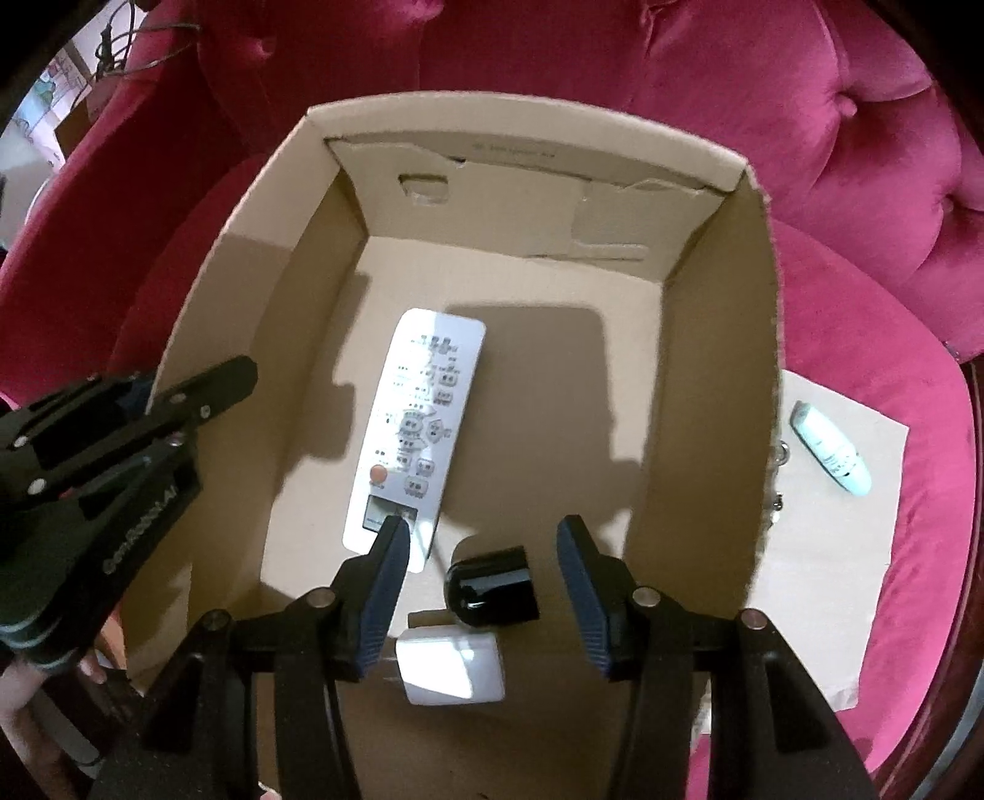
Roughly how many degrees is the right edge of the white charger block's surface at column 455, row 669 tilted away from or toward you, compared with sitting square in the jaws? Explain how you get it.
Normal (right, down, forward): x=0.00, y=-0.22, z=-0.98
Line between the fingertips: x=1.00, y=0.00, z=0.02
Result: Toward by 1 degree.

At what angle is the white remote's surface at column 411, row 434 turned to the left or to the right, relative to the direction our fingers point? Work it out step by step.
Normal (right, down, forward): x=-0.09, y=-0.16, z=-0.98
Fingers: x=-0.02, y=-0.19, z=0.98
Result: Left by 7 degrees.

